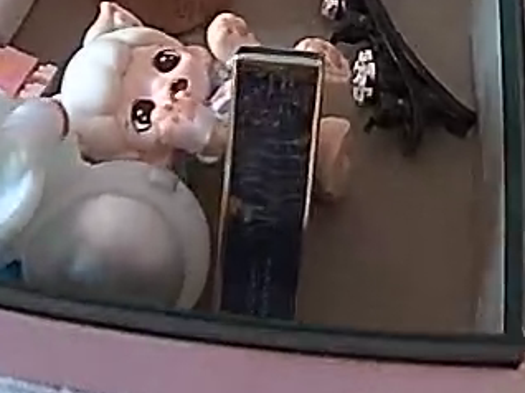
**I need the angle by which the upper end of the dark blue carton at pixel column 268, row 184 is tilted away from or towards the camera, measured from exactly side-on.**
15 degrees towards

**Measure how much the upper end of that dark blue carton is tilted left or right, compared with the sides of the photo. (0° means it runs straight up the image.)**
6 degrees right

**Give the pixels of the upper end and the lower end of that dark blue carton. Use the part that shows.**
column 281, row 47 and column 253, row 320

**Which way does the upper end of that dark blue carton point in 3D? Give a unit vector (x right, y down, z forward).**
x=0.09, y=-0.96, z=-0.27

